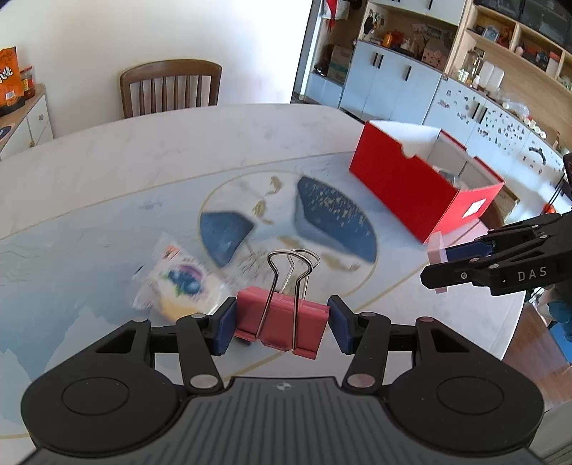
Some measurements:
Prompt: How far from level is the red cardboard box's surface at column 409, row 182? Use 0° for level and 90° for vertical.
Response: 90°

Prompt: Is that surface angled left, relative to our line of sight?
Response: Yep

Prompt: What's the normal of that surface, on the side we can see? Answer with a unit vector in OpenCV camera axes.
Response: (-0.87, 0.21, -0.45)

